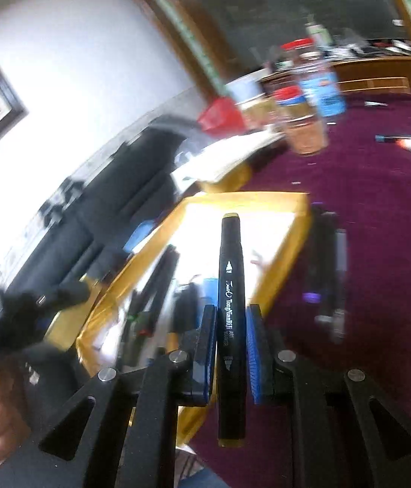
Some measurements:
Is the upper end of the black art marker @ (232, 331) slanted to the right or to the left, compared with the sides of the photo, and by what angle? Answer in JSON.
{"direction": "none", "degrees": 0}
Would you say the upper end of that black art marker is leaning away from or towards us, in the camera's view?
Away
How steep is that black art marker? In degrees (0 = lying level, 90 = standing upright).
9°
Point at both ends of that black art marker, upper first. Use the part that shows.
(231, 213) and (233, 446)
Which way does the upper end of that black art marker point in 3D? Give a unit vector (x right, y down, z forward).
[0.06, -0.80, 0.60]
